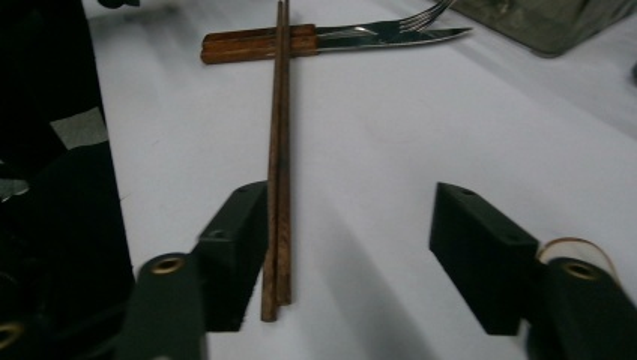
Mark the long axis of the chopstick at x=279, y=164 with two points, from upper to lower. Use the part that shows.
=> x=282, y=0 and x=277, y=321
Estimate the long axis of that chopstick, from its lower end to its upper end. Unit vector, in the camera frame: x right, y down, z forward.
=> (-0.05, -0.83, 0.55)
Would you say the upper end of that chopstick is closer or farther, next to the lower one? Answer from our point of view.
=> Farther.
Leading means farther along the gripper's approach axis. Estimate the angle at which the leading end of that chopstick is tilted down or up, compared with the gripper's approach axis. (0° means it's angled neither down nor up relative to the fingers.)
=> Up by 39°.
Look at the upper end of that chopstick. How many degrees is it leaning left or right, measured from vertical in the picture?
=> Right by 1°.
